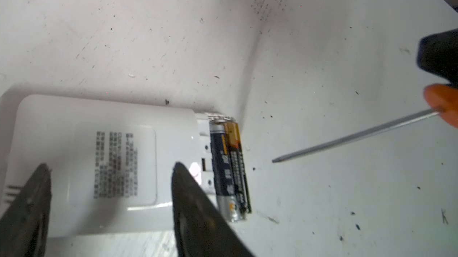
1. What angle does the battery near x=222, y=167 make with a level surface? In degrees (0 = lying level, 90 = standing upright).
3°
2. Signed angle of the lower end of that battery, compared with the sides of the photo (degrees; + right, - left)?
6
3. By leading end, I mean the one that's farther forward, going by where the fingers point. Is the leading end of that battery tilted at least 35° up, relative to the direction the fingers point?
yes
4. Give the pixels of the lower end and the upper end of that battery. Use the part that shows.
x=228, y=221 and x=217, y=121
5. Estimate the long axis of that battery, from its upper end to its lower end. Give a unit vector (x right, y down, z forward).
[0.05, 1.00, 0.01]
